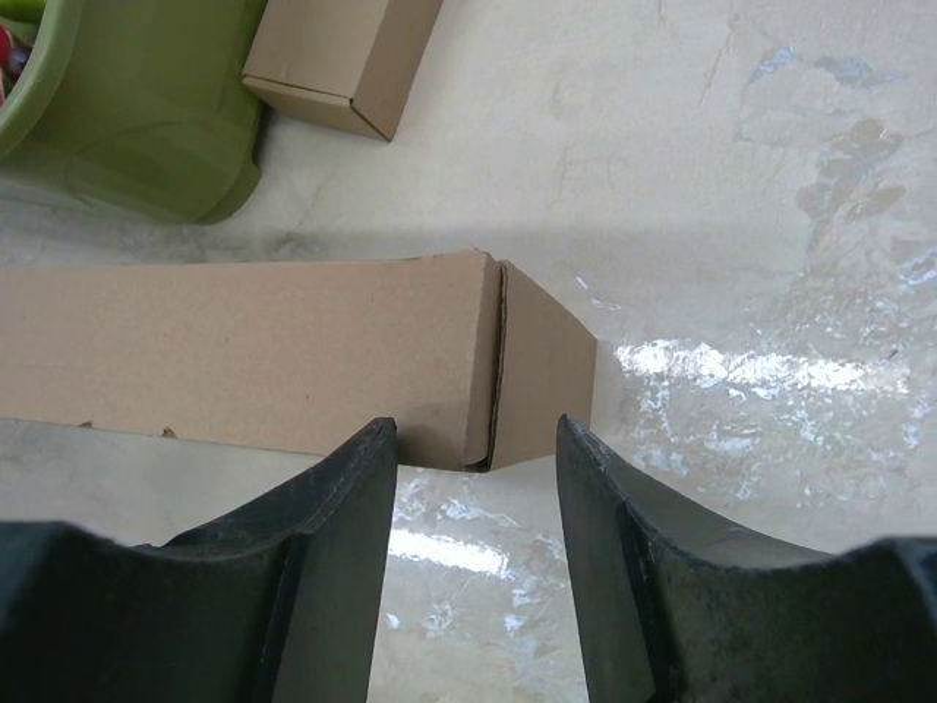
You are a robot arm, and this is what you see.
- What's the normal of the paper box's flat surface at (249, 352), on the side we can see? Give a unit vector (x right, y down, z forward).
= [-0.36, -0.20, -0.91]
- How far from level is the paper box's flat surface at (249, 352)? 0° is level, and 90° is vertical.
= 5°.
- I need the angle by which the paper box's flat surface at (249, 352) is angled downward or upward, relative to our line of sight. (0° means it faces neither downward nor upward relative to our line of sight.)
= 15° upward.
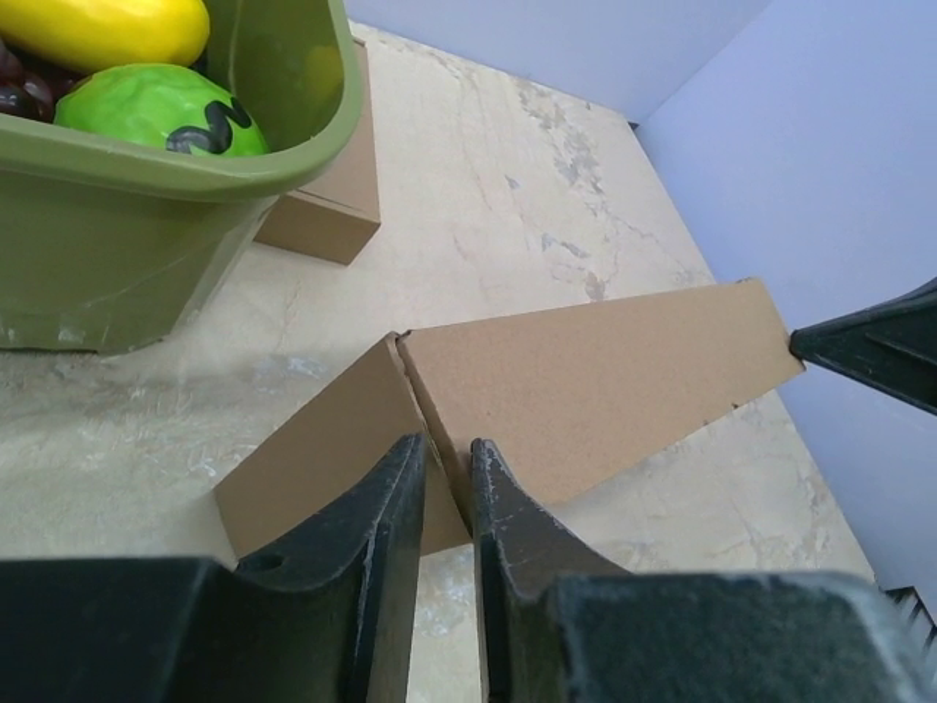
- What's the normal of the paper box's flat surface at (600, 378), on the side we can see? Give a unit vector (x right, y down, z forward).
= [0.56, -0.42, -0.71]
